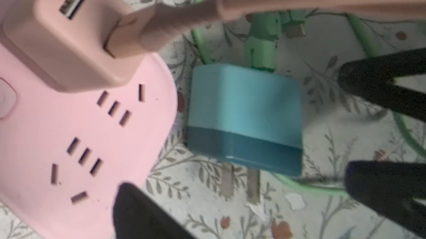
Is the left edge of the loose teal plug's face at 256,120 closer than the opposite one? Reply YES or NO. YES
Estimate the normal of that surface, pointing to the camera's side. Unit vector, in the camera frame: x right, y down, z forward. [0.60, -0.04, -0.80]
